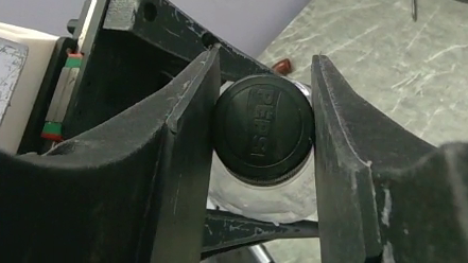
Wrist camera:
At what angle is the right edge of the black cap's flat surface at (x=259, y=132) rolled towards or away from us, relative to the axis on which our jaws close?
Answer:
towards by 3°
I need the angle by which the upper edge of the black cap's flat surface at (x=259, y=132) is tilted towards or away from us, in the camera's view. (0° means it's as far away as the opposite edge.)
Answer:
away by 2°
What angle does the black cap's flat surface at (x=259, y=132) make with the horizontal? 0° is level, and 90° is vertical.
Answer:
32°
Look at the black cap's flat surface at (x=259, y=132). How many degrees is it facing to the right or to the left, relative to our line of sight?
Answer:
left by 6°
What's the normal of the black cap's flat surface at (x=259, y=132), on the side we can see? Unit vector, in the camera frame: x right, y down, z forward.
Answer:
[-0.16, -0.04, -0.99]
